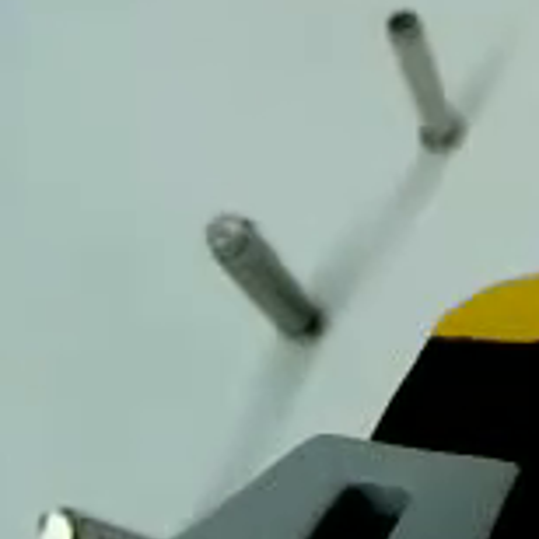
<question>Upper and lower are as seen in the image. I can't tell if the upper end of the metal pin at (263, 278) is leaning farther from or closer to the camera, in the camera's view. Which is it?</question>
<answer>Closer.</answer>
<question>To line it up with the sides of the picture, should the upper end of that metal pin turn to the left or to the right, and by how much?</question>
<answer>Turn it 39° right.</answer>
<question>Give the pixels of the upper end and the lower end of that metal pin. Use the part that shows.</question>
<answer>(216, 217) and (313, 336)</answer>
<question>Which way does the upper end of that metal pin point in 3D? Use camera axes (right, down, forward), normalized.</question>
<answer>(-0.39, -0.50, -0.78)</answer>
